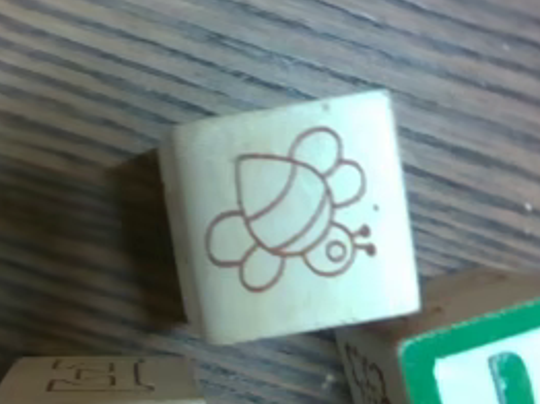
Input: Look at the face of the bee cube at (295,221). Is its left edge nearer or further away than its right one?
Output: Nearer.
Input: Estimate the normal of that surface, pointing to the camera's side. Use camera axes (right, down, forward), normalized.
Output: x=0.22, y=-0.02, z=-0.97
